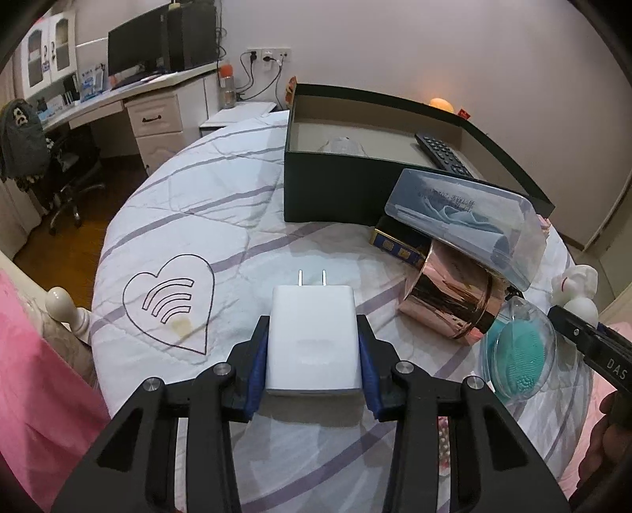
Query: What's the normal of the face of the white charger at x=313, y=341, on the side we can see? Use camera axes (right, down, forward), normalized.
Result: x=0.03, y=-0.65, z=-0.76
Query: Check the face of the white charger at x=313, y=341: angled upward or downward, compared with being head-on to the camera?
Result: up
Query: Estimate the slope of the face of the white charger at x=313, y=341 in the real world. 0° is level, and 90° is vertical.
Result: 4°
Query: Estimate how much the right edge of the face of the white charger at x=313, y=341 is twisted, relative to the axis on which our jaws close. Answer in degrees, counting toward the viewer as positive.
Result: 0
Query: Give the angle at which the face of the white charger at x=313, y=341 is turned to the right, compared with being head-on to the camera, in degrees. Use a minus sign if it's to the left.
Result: 1
